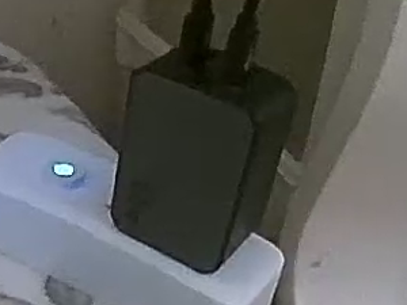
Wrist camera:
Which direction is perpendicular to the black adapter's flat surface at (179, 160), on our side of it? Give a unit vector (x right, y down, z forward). x=-0.40, y=0.38, z=-0.83
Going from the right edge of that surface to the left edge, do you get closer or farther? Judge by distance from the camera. Farther.
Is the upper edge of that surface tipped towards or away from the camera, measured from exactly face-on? Towards.
